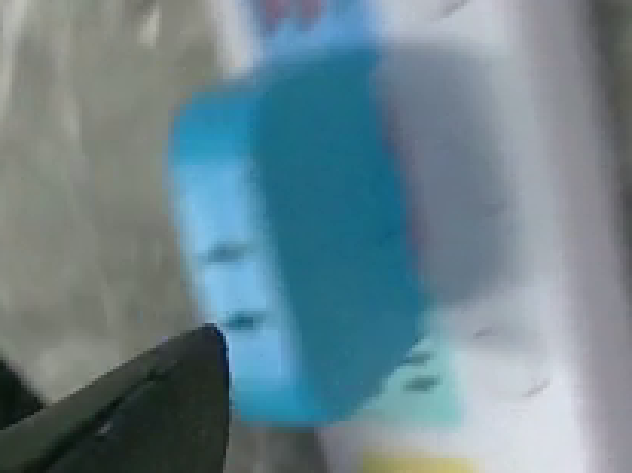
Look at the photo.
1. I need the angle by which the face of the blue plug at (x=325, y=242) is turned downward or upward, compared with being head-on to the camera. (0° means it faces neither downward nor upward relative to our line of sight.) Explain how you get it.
Normal (right, down, forward): [0.71, 0.01, -0.70]
Result: Down by 1 degree
